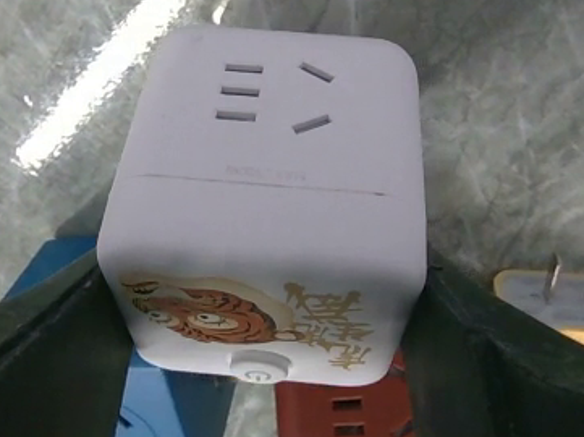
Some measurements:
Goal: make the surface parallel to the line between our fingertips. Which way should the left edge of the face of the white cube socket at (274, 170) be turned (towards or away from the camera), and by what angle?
turn it 2 deg away from the camera
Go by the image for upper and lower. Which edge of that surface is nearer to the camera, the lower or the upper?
the lower edge
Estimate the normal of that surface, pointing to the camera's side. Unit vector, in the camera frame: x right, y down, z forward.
[0.03, -0.48, -0.88]
